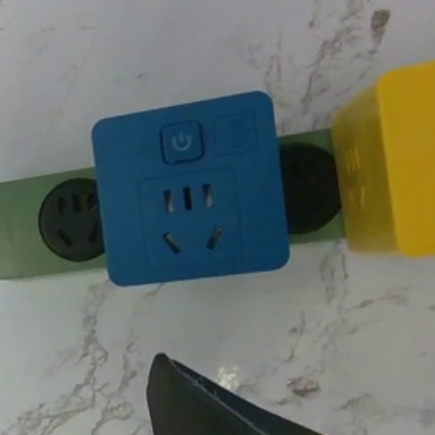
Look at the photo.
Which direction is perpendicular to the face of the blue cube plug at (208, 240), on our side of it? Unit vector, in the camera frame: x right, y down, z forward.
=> [0.09, -0.08, -0.99]
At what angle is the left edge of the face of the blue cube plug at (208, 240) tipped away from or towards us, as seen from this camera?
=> 5 degrees towards
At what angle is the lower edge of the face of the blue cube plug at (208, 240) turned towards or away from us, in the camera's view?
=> 2 degrees towards
